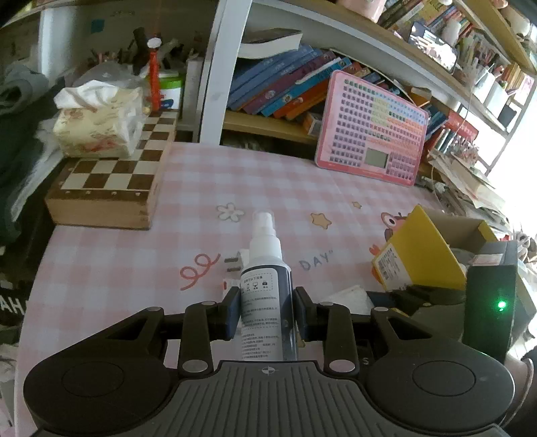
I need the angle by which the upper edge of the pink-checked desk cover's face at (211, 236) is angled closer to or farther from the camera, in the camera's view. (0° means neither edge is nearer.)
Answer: farther from the camera by 41 degrees
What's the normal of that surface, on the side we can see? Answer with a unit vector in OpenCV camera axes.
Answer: x=0.26, y=-0.70, z=-0.66
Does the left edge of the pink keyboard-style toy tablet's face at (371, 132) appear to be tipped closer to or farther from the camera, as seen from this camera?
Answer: closer to the camera
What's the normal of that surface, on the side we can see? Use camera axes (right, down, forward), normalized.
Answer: x=0.27, y=0.36, z=-0.89
